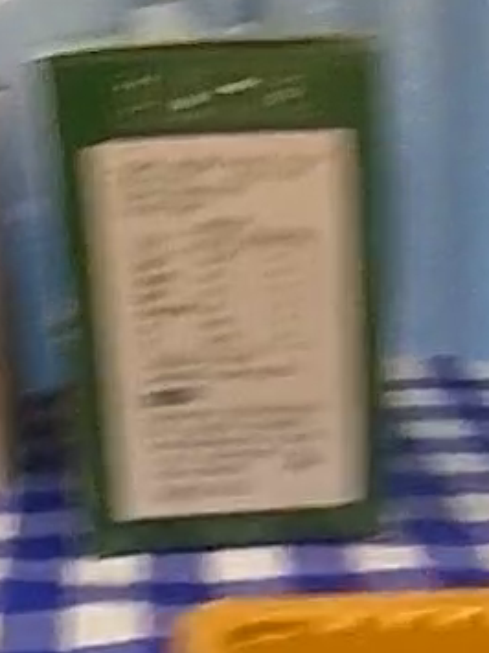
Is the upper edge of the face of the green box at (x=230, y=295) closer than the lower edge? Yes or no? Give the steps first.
Normal (right, down, forward): (0.15, 0.23, -0.96)
Result: yes
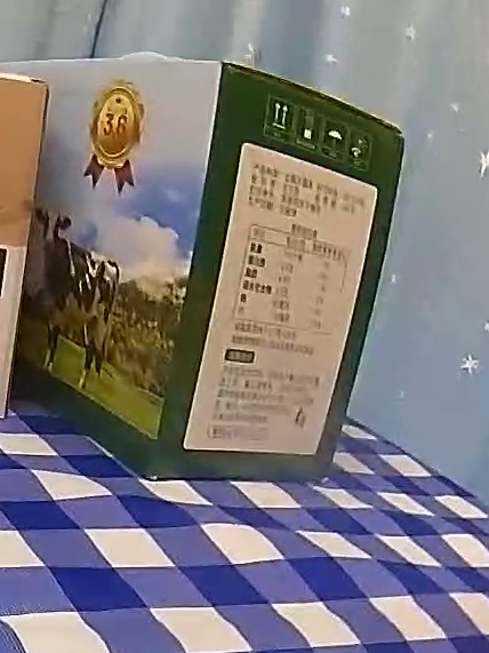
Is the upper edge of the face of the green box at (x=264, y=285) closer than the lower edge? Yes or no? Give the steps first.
Normal (right, down, forward): (0.61, 0.28, -0.74)
Result: yes
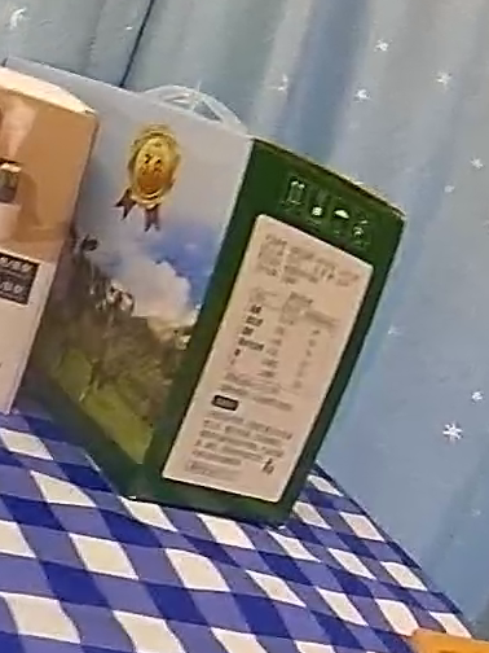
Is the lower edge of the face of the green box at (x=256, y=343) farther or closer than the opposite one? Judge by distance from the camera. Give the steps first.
Normal (right, down, forward): (0.56, 0.38, -0.74)
Result: farther
